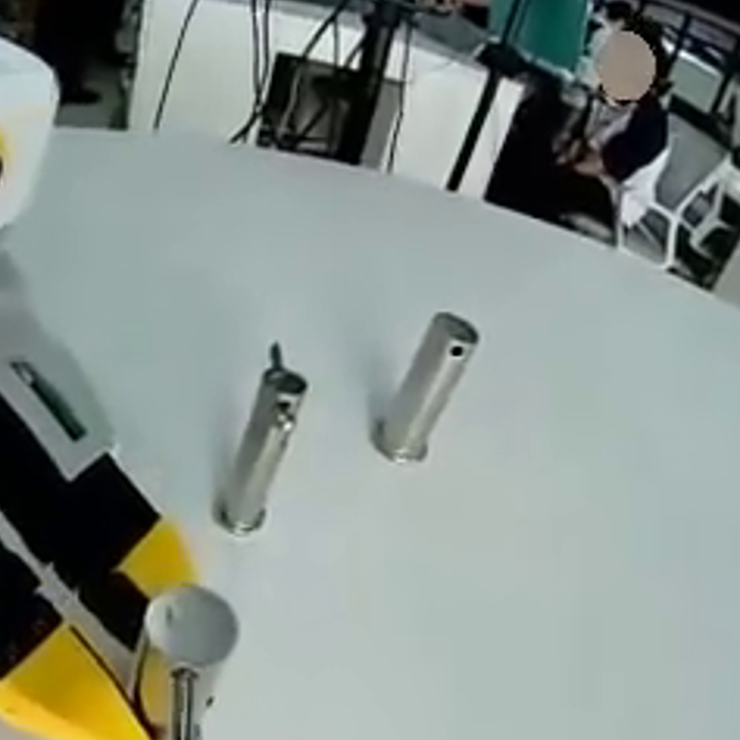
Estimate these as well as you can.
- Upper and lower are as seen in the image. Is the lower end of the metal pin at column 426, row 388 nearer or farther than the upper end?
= farther
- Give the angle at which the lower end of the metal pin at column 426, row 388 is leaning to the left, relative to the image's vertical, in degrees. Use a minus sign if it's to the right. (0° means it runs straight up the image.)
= 27
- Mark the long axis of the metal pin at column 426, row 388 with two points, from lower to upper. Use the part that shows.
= column 390, row 457 and column 460, row 318
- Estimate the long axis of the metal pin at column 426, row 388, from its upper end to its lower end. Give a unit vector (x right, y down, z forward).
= [-0.35, 0.78, 0.51]
